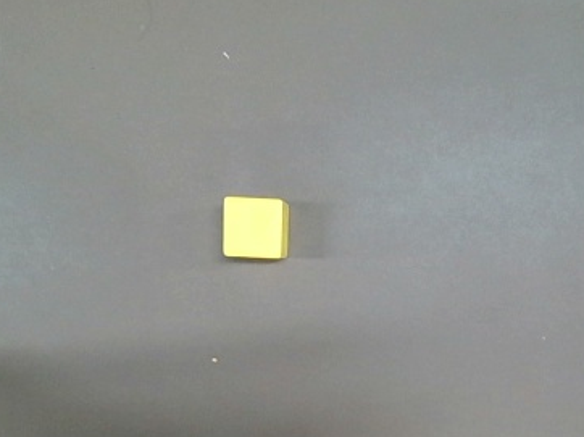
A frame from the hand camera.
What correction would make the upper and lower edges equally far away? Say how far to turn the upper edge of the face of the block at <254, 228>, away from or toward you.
turn it away from me by 1°

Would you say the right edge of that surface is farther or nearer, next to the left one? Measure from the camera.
nearer

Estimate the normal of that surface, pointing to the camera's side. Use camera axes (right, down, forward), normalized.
x=-0.12, y=0.00, z=-0.99

